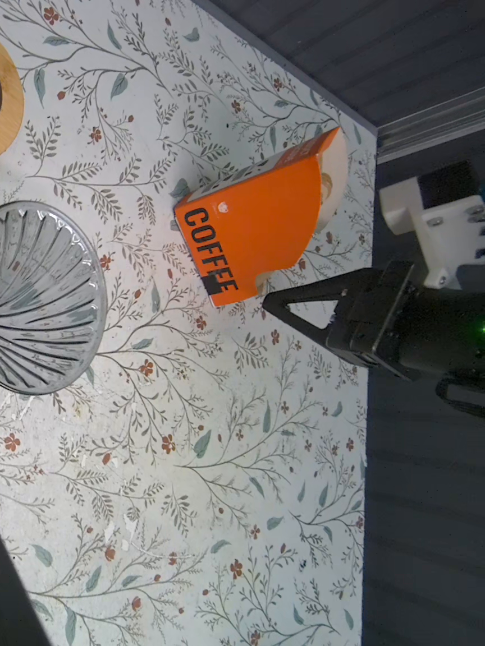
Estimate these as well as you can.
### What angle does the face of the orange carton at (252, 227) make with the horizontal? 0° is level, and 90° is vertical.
88°.

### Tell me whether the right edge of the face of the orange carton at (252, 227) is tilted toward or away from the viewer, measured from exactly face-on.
Toward.

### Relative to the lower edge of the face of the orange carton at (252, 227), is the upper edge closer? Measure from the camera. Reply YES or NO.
YES

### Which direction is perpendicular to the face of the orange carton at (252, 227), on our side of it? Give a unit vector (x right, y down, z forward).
x=-0.39, y=0.44, z=-0.81

